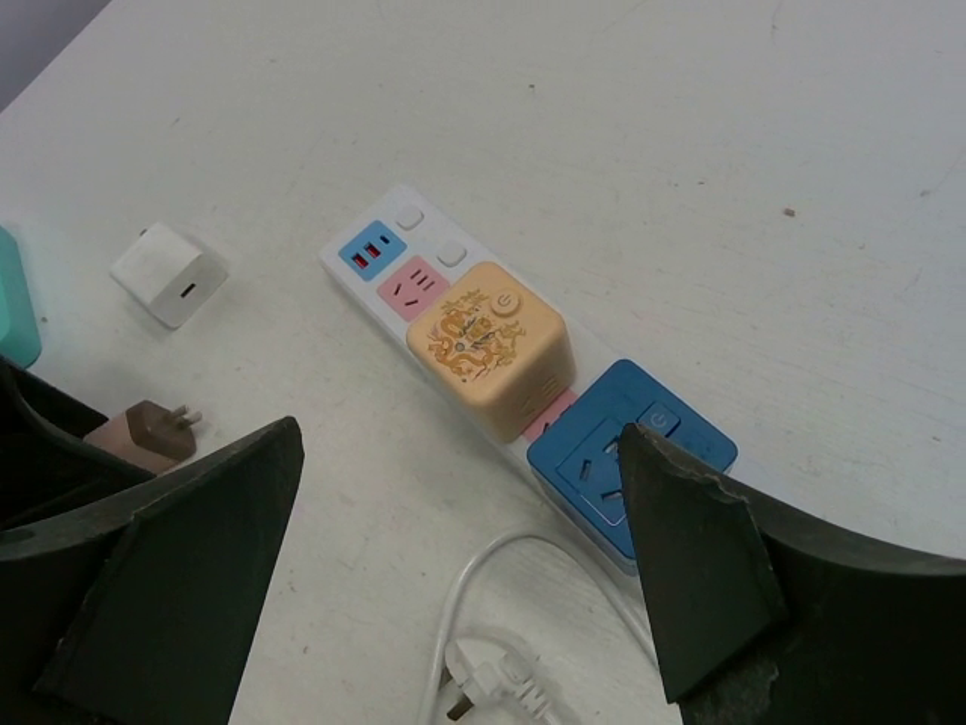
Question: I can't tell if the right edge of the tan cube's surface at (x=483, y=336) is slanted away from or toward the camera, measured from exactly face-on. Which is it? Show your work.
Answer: Normal (right, down, forward): [-0.24, -0.40, -0.89]
Result: toward the camera

